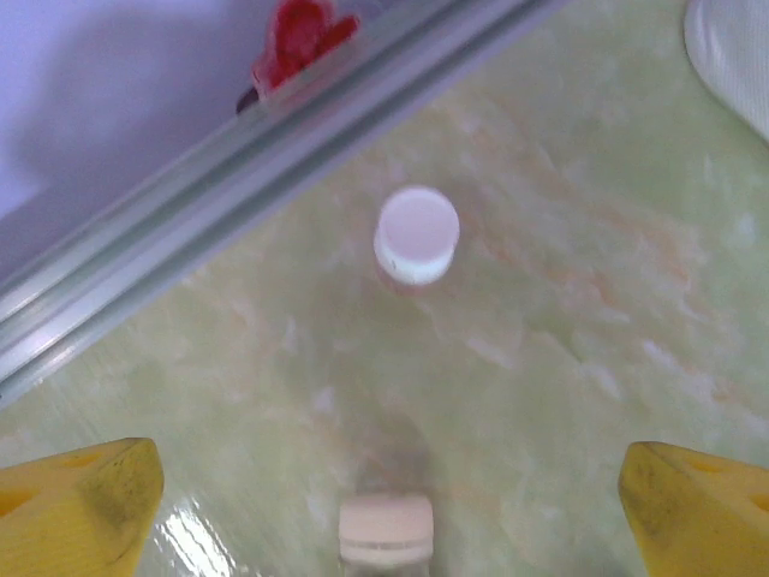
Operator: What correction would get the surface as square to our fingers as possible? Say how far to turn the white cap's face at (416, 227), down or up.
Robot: turn it down by 38°
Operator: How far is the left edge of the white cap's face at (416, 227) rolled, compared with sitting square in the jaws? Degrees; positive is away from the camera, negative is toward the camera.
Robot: -1
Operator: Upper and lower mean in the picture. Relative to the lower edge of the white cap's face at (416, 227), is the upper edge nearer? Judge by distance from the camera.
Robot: no
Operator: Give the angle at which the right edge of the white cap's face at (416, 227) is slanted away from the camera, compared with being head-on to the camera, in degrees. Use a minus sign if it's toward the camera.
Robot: 4
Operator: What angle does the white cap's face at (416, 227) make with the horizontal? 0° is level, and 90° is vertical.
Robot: 2°
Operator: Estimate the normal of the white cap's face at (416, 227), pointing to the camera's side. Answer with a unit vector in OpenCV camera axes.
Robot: (0.01, -0.15, -0.99)
